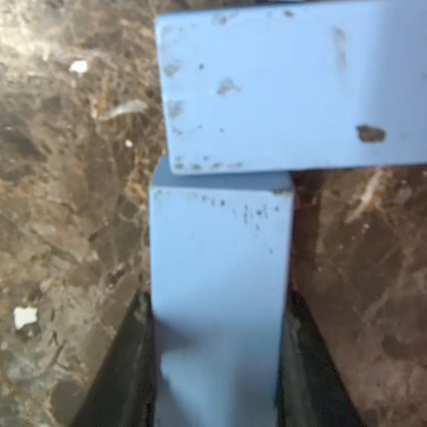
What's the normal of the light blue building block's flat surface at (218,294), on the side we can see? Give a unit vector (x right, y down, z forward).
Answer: x=-0.04, y=0.52, z=-0.85
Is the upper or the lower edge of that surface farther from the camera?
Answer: the lower edge
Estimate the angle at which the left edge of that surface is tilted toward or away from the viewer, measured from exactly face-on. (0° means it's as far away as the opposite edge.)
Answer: away from the viewer by 3°
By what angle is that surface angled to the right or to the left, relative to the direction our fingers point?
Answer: to the left by 3°
